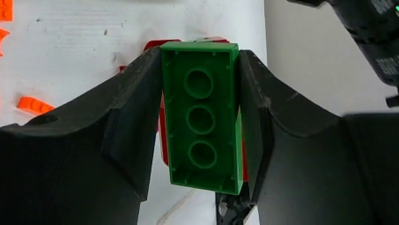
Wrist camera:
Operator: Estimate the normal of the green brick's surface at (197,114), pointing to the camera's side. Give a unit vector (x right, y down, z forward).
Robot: [-0.30, 0.38, -0.87]
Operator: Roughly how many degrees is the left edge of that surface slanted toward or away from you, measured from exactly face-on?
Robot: 19° away
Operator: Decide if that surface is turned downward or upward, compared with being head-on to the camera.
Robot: Down
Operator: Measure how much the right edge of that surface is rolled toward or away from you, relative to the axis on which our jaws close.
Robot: 14° toward
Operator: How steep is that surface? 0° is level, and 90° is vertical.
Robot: 83°
